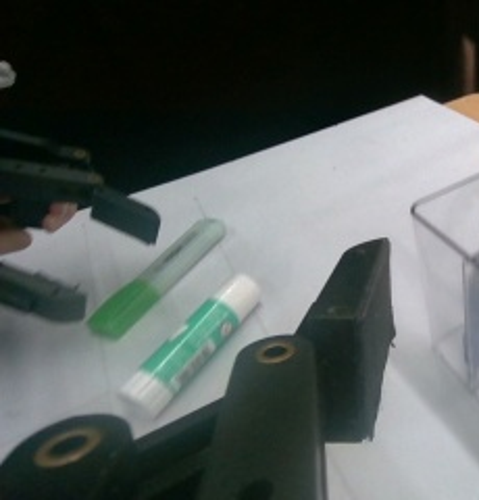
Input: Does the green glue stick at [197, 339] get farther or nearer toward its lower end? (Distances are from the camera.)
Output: nearer
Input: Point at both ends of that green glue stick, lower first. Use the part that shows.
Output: [132, 406] and [254, 282]
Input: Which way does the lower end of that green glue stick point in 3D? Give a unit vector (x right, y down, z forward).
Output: x=-0.62, y=0.61, z=-0.49
